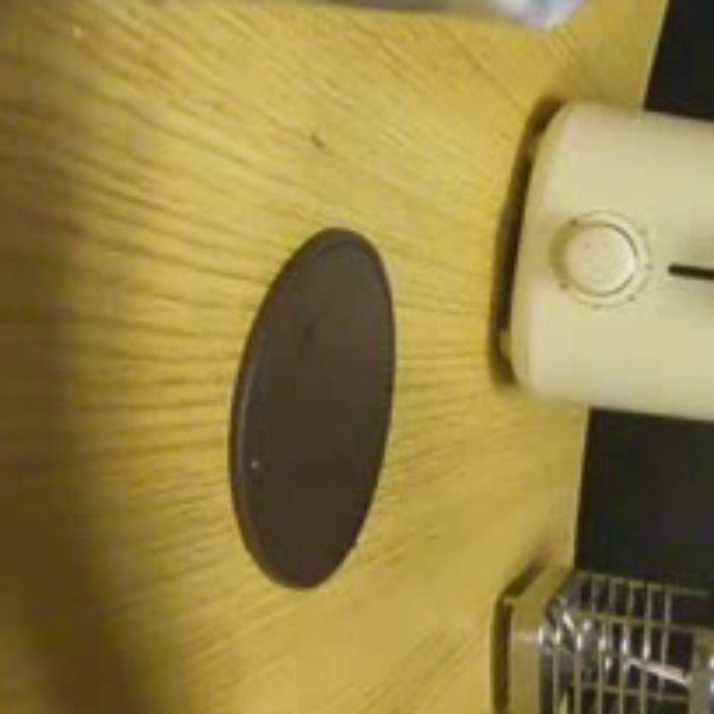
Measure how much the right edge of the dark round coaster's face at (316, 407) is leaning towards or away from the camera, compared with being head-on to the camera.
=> 63 degrees away
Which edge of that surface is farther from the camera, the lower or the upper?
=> lower
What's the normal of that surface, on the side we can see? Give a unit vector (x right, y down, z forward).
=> [0.89, 0.17, -0.42]
